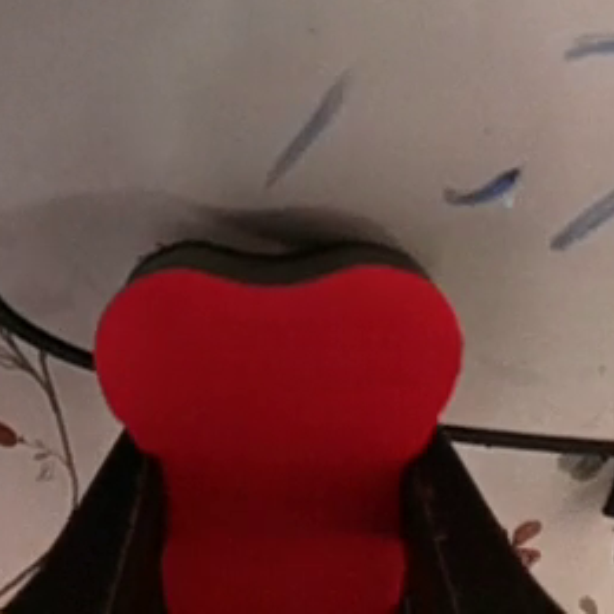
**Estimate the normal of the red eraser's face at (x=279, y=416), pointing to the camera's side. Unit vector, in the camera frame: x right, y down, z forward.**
x=0.06, y=0.28, z=-0.96

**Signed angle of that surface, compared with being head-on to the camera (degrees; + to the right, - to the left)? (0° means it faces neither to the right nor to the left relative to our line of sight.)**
1

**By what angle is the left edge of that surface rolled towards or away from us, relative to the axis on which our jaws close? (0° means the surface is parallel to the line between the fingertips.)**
2 degrees towards us

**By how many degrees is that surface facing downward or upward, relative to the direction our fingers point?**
28 degrees upward

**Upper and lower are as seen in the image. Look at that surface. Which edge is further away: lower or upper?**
The lower edge

